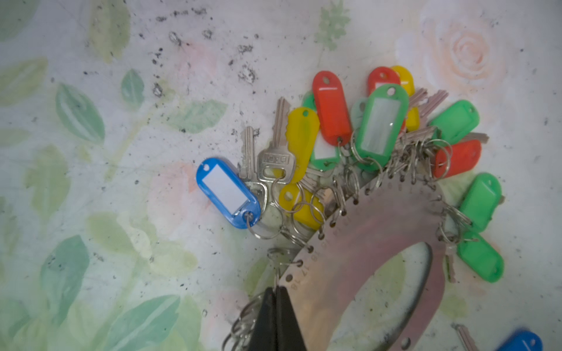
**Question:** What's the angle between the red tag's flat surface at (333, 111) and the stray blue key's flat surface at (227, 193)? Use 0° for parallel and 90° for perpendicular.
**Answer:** 3 degrees

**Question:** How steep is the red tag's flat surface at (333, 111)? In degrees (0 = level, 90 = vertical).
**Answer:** 4 degrees

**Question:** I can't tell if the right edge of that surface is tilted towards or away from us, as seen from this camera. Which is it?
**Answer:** away from us

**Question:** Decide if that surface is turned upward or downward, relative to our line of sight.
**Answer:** upward

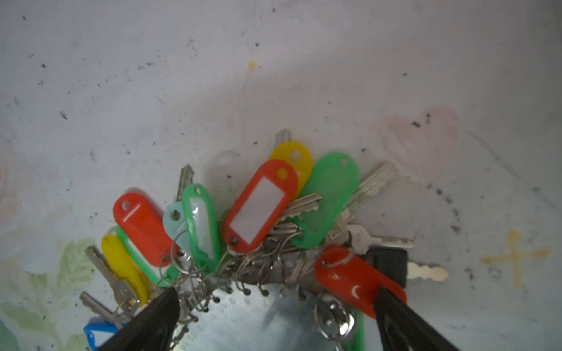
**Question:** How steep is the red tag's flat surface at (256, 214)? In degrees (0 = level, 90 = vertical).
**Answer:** 6 degrees

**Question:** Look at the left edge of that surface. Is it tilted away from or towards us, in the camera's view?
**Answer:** away from us

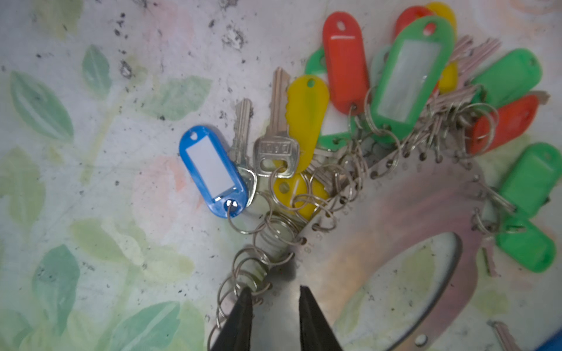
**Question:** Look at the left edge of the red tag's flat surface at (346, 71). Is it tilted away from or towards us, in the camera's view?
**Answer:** towards us

